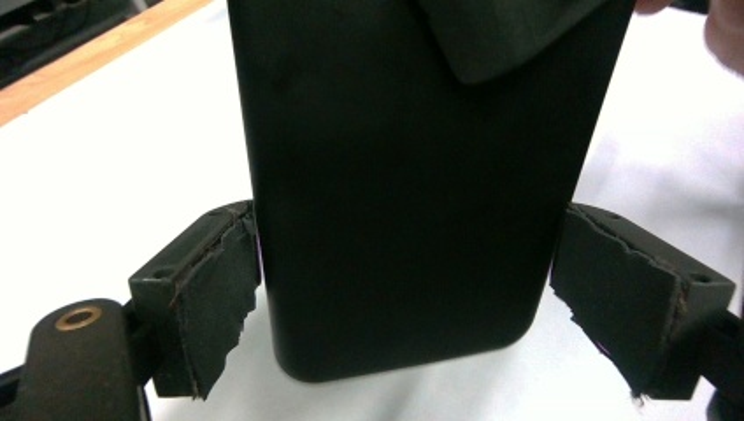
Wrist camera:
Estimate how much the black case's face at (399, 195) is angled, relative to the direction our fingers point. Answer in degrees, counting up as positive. -9
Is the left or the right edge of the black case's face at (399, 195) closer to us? the left edge
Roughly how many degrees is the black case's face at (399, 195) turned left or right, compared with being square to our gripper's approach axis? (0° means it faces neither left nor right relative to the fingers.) right by 10 degrees
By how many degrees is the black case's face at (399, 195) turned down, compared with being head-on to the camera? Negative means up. 25
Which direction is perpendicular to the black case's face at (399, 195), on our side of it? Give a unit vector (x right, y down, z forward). [0.18, 0.44, -0.88]
